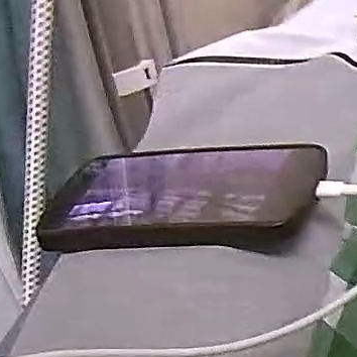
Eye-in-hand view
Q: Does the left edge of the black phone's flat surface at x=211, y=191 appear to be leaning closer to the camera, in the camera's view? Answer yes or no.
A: no
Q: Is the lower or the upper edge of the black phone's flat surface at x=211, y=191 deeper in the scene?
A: upper
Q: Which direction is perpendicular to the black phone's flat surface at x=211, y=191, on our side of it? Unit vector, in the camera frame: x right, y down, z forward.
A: x=-0.24, y=-0.85, z=-0.48
